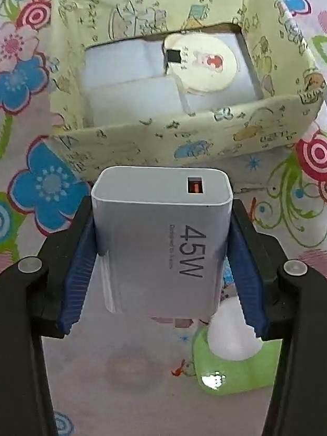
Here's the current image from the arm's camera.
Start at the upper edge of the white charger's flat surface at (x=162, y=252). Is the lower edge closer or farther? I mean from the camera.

Farther

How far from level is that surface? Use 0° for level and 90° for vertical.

41 degrees

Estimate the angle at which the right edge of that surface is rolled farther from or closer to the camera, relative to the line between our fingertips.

6 degrees closer to the camera

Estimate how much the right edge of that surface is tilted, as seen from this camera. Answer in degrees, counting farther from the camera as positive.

-6

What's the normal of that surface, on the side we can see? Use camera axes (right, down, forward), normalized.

(-0.08, 0.52, -0.85)

